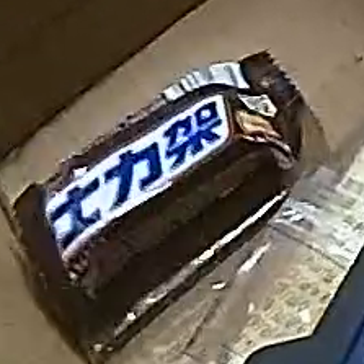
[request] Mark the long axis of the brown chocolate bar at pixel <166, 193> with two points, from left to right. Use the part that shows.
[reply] <36, 299> and <299, 89>
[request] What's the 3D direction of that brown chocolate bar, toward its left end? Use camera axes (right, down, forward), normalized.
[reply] [-0.79, 0.61, 0.01]
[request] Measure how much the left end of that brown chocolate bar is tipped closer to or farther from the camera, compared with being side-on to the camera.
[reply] 2 degrees farther
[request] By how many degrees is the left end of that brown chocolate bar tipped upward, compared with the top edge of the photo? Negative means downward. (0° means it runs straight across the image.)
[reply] -39
